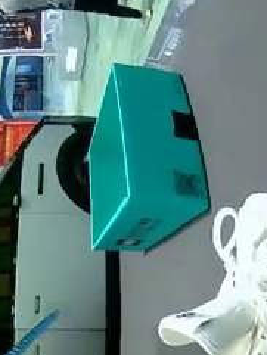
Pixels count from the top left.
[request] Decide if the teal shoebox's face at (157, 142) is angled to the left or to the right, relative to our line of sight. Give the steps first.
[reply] Normal (right, down, forward): (0.28, -0.42, -0.86)
Result: to the right
